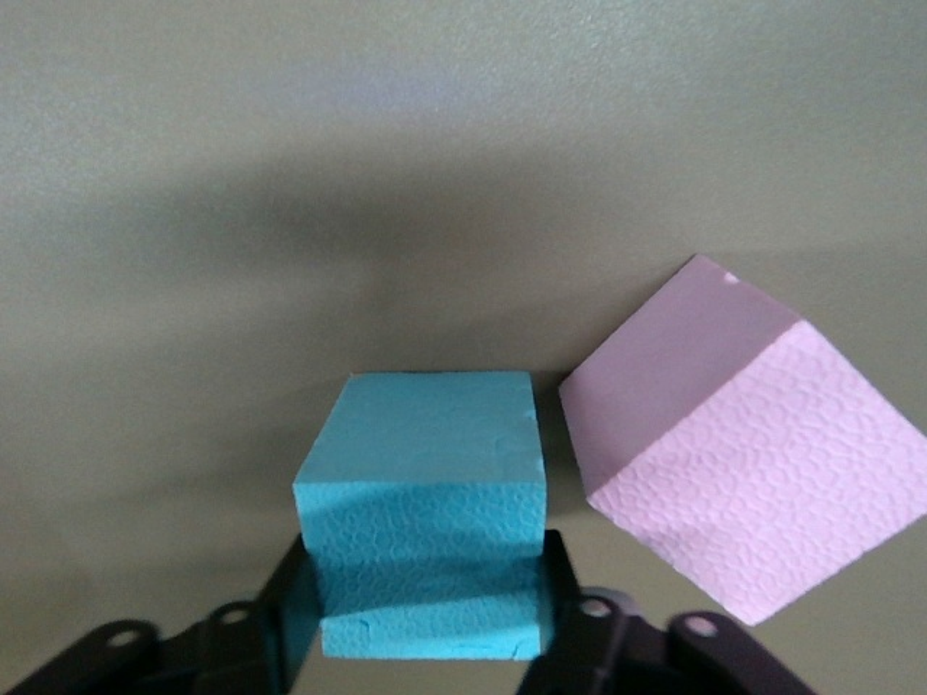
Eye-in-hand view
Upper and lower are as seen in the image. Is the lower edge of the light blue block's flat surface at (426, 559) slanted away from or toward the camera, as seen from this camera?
Away
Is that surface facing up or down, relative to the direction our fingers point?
Down
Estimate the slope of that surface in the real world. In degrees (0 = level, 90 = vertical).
2°
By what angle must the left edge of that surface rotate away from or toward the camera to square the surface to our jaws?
Turn it toward the camera by 3°
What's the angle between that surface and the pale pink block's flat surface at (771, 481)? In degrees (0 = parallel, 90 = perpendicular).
2°
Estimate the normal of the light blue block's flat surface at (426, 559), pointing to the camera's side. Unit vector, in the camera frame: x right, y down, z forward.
x=-0.04, y=0.34, z=-0.94
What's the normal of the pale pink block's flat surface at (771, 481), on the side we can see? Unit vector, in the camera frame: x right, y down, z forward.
x=-0.06, y=0.37, z=-0.93
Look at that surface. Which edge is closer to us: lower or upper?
Upper
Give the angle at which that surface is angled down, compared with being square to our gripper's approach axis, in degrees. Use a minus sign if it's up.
15
